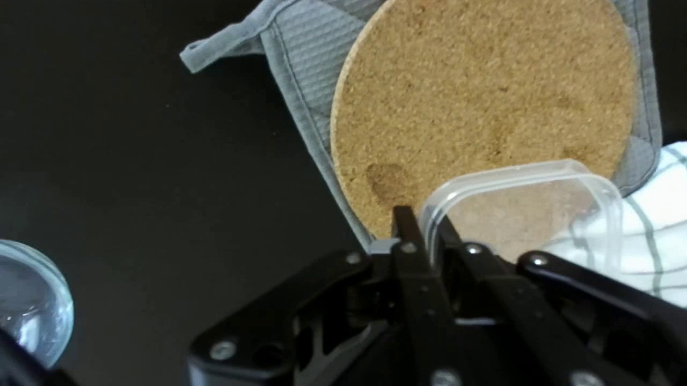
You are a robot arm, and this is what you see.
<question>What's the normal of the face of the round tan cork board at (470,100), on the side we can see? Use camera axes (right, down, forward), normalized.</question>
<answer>(0.13, 0.35, -0.93)</answer>
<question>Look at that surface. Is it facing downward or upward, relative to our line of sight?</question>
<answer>downward</answer>
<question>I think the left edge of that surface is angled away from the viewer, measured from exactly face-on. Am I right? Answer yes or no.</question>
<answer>no</answer>
